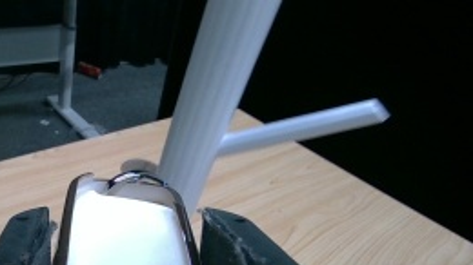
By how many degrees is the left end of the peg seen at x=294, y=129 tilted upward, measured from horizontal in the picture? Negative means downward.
-12
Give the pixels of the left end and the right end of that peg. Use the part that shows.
x=217, y=146 and x=387, y=109
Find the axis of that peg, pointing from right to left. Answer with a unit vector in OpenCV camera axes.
[-0.96, 0.20, 0.18]
